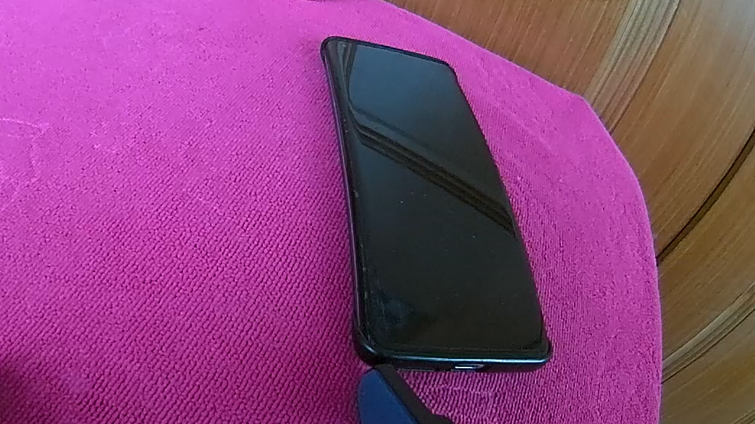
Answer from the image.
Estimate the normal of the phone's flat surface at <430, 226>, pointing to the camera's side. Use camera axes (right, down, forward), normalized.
x=0.35, y=-0.60, z=-0.72
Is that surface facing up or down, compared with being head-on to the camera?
up
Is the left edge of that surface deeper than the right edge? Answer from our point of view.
no
